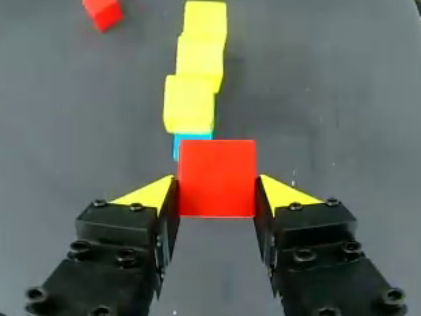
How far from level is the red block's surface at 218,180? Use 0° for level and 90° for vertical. 3°
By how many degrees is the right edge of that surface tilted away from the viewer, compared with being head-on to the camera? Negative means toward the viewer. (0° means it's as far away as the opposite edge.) 1
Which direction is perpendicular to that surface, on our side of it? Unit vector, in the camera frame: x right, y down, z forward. (-0.01, -0.15, -0.99)
